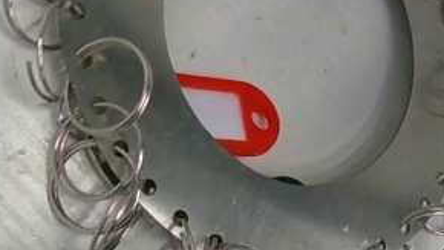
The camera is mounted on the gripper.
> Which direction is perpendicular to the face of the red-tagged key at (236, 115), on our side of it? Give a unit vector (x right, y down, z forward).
[0.49, -0.22, -0.84]
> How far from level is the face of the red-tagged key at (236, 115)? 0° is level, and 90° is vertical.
5 deg
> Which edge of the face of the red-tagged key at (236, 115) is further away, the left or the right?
the right edge
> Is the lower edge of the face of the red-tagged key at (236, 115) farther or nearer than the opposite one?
nearer
